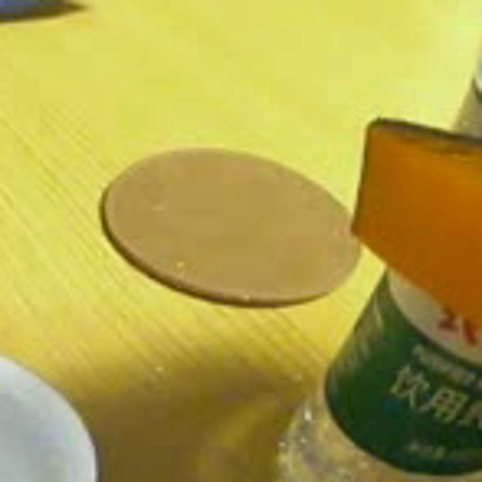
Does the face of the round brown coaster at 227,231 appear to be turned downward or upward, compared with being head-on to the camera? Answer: Up.
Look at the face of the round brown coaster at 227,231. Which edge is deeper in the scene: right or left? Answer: Right.
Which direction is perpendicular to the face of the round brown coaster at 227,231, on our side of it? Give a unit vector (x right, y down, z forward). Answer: [0.27, -0.78, -0.56]
